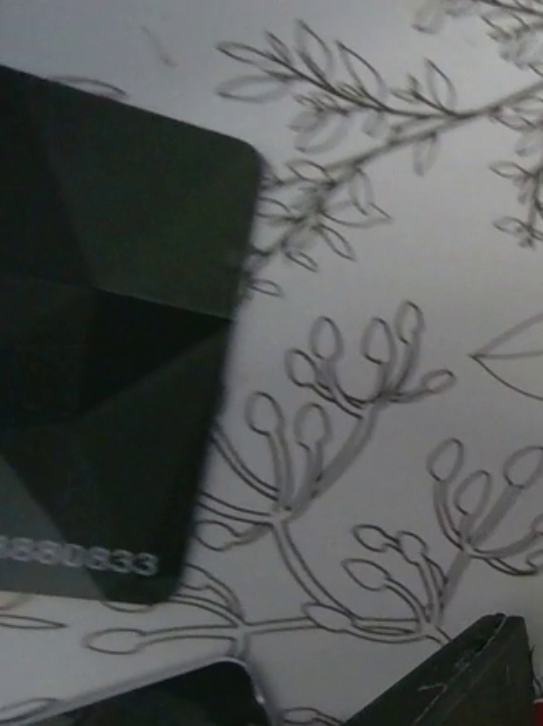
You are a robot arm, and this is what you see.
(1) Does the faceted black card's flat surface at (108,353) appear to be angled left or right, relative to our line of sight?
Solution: left
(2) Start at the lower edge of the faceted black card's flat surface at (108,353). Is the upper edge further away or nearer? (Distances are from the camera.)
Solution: nearer
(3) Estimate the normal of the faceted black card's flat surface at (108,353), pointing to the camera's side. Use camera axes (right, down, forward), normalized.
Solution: (-0.22, 0.18, -0.96)
